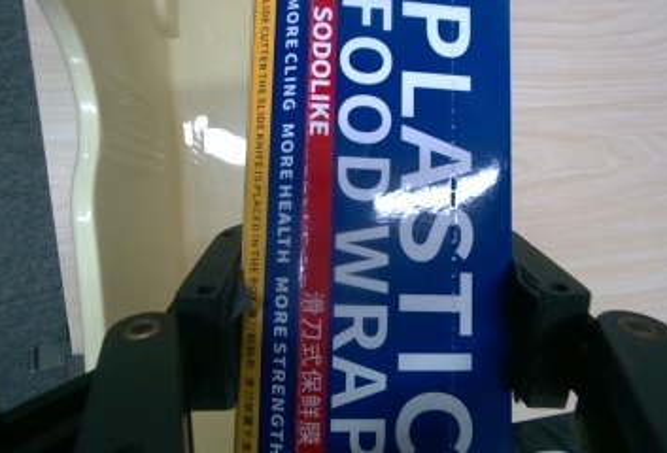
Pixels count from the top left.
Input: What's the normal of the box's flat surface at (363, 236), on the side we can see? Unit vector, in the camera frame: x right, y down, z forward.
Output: (0.09, -0.08, -0.99)
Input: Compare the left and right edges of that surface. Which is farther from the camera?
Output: right
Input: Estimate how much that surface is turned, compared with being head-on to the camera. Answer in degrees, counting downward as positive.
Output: -3
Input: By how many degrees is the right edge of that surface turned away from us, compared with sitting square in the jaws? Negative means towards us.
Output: 3
